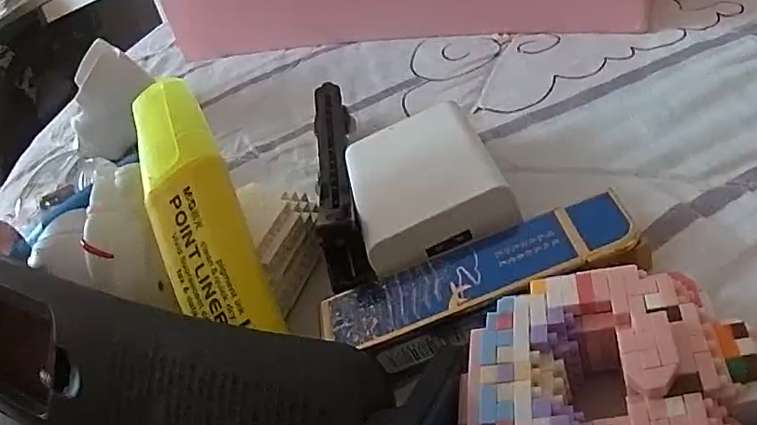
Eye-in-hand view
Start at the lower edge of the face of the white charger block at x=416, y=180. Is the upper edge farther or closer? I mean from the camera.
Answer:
farther
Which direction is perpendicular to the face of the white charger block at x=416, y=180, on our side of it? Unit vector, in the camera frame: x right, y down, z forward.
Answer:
[-0.39, -0.70, -0.60]
